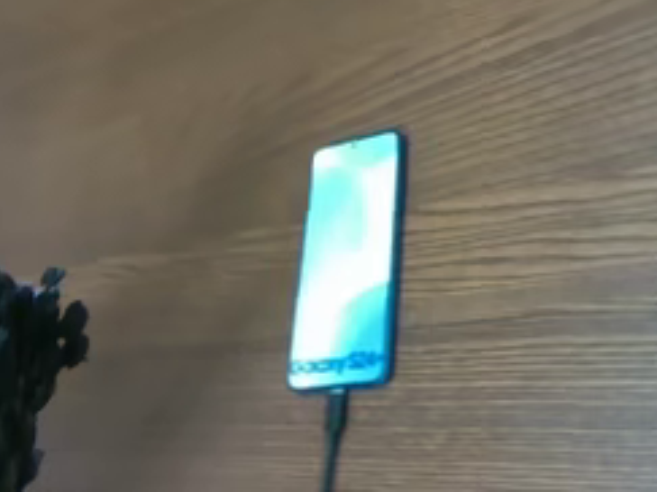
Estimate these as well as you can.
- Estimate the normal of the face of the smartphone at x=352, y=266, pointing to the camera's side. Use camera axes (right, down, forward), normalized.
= x=-0.64, y=-0.28, z=-0.72
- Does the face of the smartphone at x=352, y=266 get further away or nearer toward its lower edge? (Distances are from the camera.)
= nearer
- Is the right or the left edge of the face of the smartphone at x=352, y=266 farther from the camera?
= left
